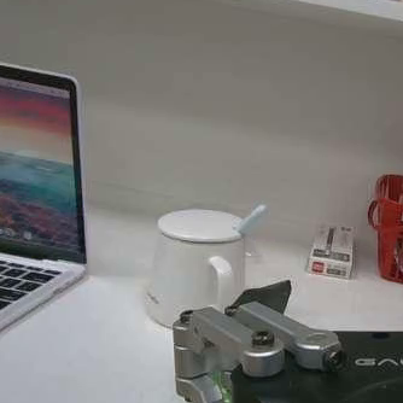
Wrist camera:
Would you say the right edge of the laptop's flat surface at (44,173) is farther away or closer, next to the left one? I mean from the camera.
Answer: closer
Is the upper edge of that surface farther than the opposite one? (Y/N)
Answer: N
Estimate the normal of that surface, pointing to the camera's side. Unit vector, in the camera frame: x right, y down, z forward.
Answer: x=-0.37, y=0.40, z=-0.84
